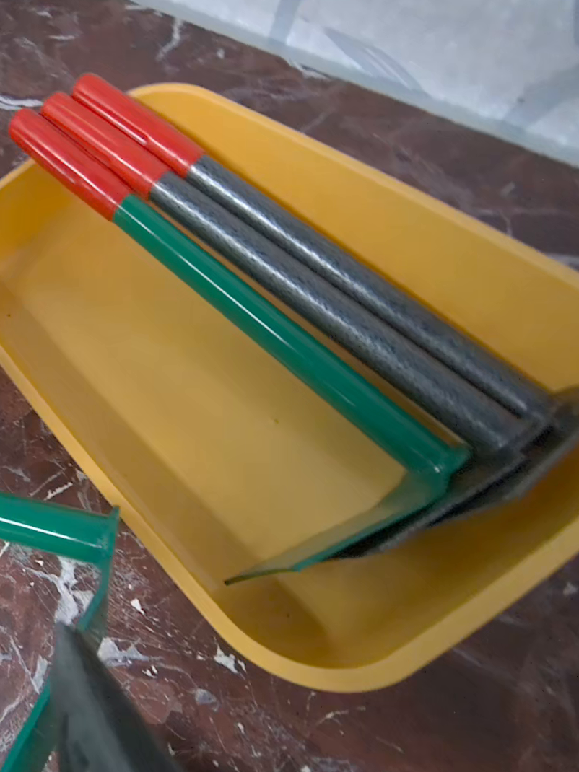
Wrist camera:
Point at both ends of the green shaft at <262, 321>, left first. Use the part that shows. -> <120, 204> and <450, 476>
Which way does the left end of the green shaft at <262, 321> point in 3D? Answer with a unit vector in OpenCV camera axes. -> (-0.71, -0.70, -0.08)
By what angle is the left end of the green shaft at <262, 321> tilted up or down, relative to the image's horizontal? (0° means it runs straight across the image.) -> up by 39°
